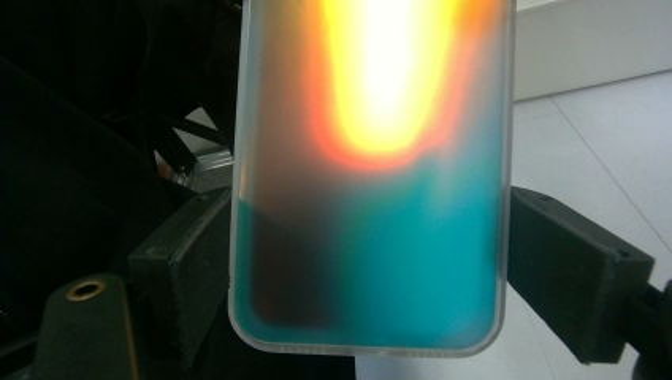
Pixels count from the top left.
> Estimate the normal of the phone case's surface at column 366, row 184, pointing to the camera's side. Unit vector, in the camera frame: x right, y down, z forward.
x=-0.05, y=0.02, z=-1.00
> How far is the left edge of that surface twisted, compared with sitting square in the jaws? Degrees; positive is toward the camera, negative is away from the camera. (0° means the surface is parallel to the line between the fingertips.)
-4
